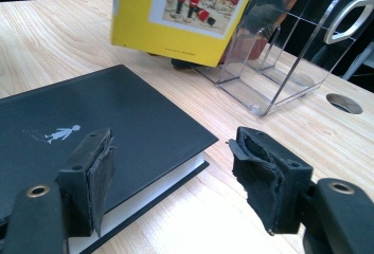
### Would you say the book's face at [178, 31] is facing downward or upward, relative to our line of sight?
down

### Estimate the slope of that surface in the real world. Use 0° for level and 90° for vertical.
87 degrees

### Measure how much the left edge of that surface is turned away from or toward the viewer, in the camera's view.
toward by 5 degrees

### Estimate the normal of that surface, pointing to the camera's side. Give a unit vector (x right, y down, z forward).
x=0.11, y=0.65, z=-0.75

